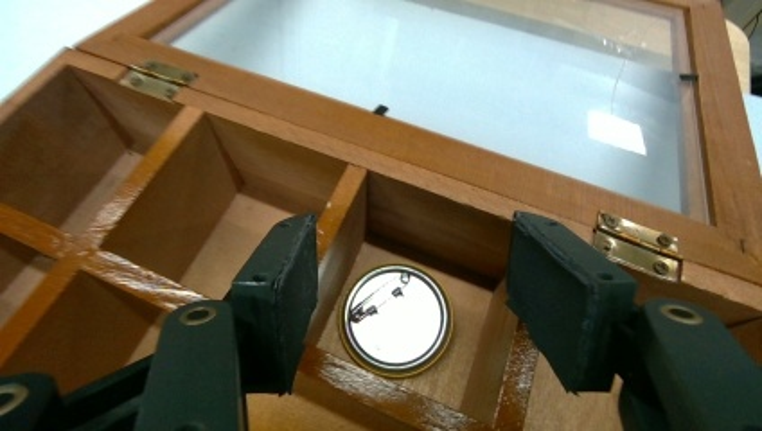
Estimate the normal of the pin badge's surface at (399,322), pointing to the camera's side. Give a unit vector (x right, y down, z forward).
(-0.02, -0.46, -0.89)
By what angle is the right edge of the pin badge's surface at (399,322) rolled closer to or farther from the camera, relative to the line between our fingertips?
Closer to the camera by 2 degrees
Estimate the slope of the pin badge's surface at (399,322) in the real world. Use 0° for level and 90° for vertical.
1 degree
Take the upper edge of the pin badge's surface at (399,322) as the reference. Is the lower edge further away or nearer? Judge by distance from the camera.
Nearer
